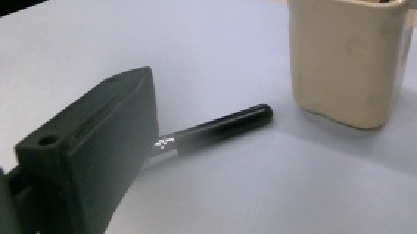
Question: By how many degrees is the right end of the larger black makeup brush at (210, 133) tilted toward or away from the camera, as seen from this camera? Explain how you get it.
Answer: Ends: right (272, 111); left (140, 157)
Axis, left to right (right, down, forward): (0.95, -0.30, 0.09)
Result: Away by 5°.

